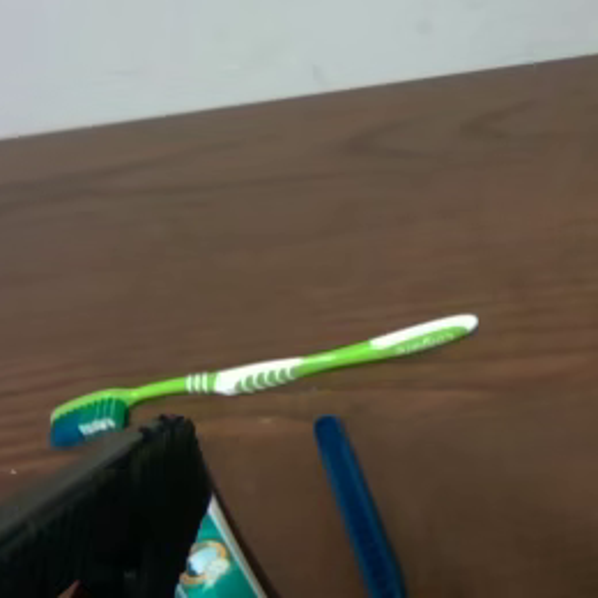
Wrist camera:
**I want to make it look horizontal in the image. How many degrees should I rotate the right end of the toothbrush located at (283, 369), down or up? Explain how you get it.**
Ends: right (478, 328); left (48, 417)
Result: turn it 12° down

